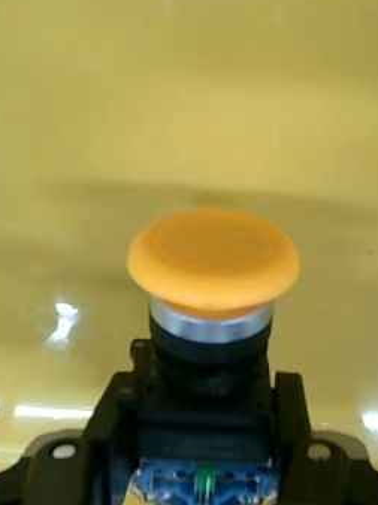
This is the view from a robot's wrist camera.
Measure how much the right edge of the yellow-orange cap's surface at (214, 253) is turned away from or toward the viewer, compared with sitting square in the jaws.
Away by 3 degrees

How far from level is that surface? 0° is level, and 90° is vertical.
90 degrees

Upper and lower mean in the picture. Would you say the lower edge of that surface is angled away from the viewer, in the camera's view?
No

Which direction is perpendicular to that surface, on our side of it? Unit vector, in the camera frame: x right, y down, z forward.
(-0.02, -0.83, -0.55)

